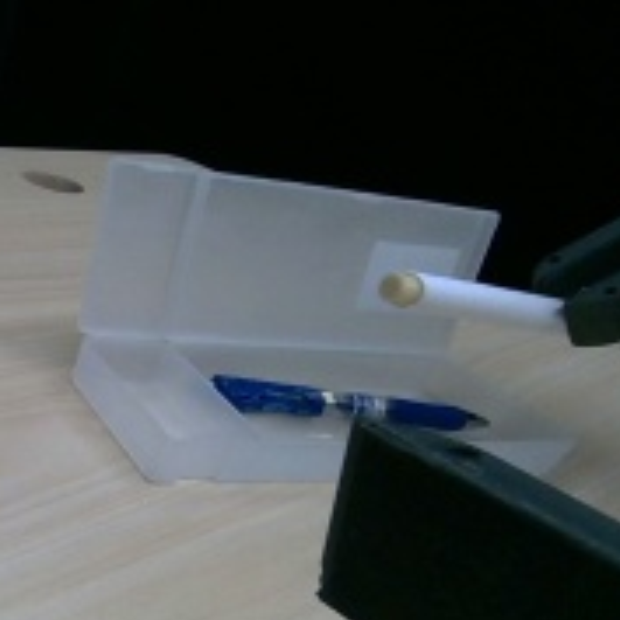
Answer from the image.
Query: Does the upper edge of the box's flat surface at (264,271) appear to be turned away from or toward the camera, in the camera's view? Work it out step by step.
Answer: Normal (right, down, forward): [0.66, 0.34, -0.67]
Result: Toward
